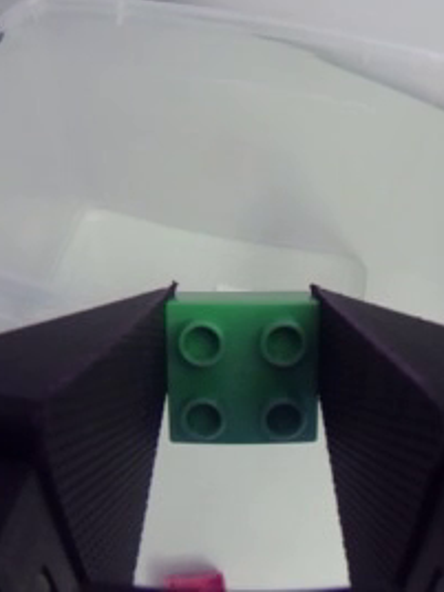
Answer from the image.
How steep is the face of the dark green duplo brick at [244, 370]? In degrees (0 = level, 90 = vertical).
41 deg

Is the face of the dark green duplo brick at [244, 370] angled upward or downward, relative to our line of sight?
down

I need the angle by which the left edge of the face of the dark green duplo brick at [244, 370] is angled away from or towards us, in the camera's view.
1 deg away

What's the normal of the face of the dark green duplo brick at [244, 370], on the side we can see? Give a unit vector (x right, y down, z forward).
[-0.06, 0.24, -0.97]

